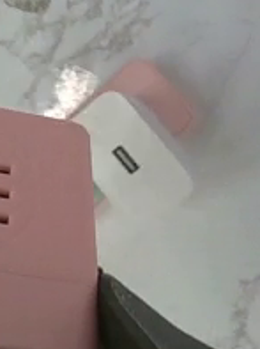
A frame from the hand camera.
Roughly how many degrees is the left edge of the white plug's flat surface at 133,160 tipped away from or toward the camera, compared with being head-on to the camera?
8 degrees away from the camera
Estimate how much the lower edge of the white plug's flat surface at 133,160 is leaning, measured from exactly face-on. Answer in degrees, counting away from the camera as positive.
2
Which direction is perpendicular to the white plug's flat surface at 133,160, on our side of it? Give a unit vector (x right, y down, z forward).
[-0.15, 0.06, -0.99]
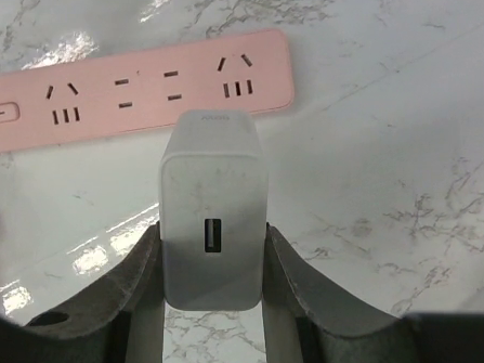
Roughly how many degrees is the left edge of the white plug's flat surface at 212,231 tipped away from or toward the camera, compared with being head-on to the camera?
0 degrees
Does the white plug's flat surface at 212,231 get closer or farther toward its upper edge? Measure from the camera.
closer
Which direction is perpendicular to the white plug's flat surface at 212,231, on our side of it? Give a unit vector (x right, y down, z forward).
[0.06, 0.40, -0.92]
